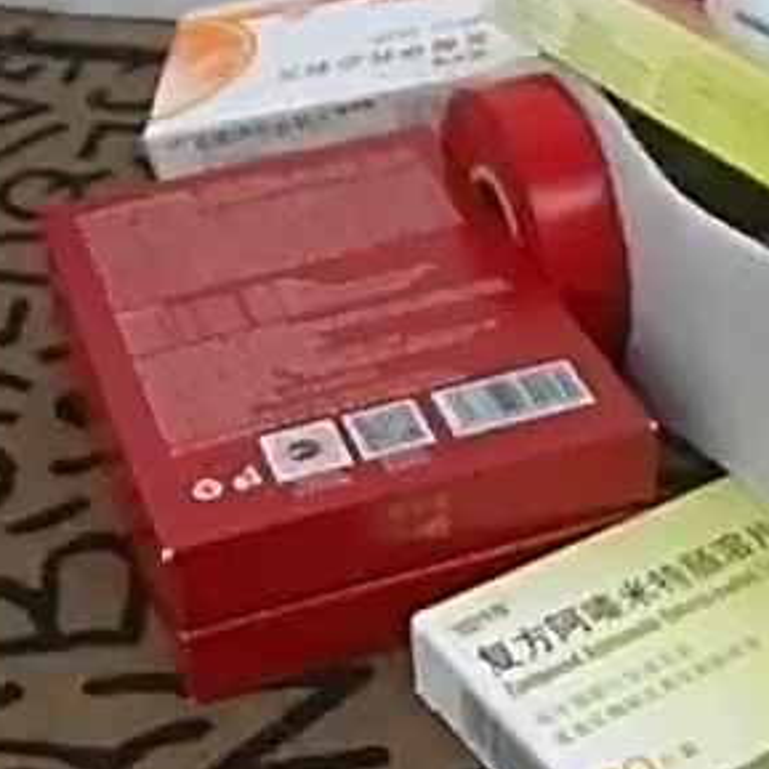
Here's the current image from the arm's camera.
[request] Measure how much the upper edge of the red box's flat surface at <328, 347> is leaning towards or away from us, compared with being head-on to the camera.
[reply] 55 degrees away from us.
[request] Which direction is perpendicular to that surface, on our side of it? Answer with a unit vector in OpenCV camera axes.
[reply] (-0.06, -0.80, -0.59)
